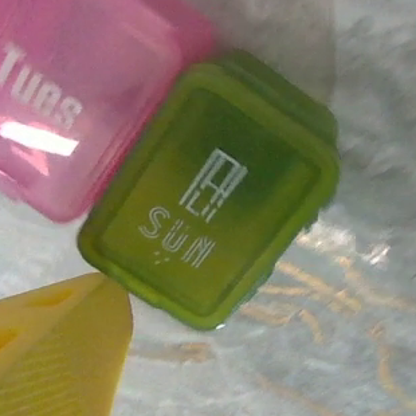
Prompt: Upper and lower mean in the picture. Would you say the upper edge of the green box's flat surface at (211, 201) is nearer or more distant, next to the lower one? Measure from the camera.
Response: nearer

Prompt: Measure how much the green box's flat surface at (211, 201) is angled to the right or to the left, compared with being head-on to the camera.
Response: left by 15 deg

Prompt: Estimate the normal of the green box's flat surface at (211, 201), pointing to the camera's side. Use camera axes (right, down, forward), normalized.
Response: (-0.23, 0.47, -0.85)

